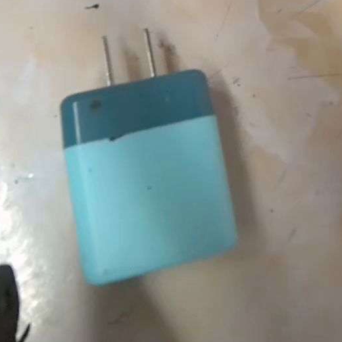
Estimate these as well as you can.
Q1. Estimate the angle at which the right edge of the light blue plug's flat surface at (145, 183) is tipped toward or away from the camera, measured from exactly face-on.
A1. 0°

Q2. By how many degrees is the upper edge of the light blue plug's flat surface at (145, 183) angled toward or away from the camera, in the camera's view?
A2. toward by 4°

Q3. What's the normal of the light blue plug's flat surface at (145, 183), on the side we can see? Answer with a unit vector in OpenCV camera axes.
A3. x=0.06, y=0.05, z=-1.00

